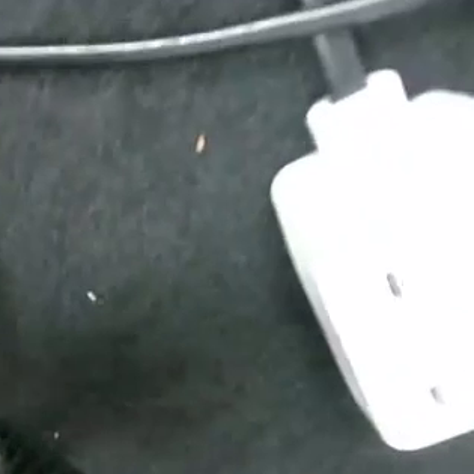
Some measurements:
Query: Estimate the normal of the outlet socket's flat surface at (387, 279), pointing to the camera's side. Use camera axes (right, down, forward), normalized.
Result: (0.15, 0.17, -0.97)
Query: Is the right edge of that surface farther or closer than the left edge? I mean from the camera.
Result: farther
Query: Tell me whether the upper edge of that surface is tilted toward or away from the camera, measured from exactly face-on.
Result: toward
